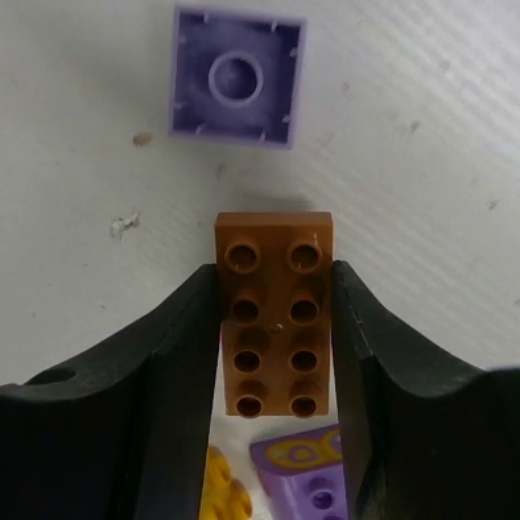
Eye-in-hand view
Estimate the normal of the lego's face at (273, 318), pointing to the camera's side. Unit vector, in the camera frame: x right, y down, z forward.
[-0.04, 0.37, -0.93]
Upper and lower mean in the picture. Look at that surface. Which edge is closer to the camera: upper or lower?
upper
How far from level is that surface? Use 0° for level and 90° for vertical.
1°
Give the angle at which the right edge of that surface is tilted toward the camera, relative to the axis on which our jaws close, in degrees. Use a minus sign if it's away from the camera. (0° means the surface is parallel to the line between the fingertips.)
-1
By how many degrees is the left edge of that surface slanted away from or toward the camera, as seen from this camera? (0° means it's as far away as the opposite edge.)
1° away
